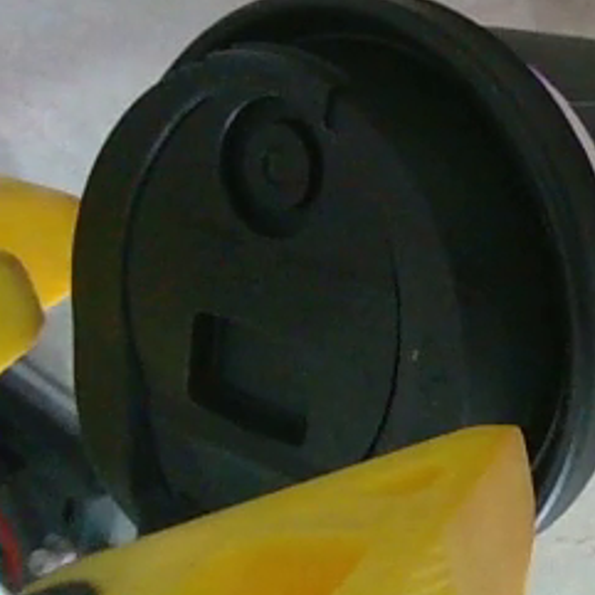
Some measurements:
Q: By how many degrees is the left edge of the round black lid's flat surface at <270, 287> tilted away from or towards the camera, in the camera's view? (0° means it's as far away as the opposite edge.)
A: away from the camera by 49 degrees
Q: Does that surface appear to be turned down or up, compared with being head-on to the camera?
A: down
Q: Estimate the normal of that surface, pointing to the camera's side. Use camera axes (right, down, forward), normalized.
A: [-0.72, 0.22, -0.66]
